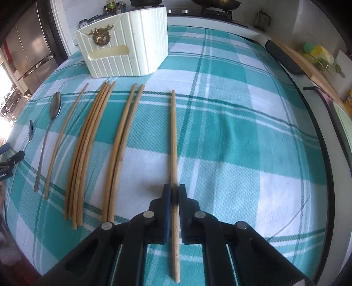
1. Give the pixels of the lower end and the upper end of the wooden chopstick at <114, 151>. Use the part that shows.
<104, 221> and <135, 83>
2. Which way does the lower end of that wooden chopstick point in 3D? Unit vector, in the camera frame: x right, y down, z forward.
[-0.02, 0.87, -0.49]
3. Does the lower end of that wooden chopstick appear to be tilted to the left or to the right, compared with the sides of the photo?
To the left.
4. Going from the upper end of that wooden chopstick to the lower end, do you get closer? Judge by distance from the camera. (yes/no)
Yes.
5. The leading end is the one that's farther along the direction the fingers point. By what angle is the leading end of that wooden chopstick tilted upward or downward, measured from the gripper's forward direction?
49° upward.
